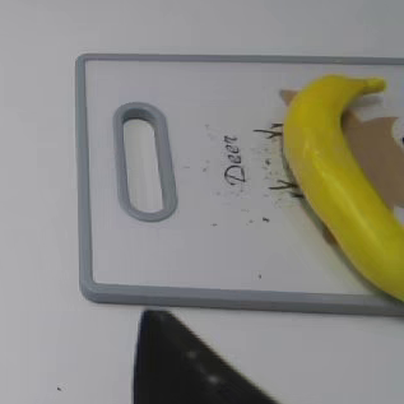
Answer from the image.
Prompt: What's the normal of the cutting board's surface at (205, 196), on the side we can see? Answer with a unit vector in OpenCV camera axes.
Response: x=0.22, y=-0.59, z=-0.77

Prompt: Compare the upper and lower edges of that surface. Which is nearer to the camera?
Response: the lower edge

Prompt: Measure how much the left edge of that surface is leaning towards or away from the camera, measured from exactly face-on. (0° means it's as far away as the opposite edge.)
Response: 17° towards the camera

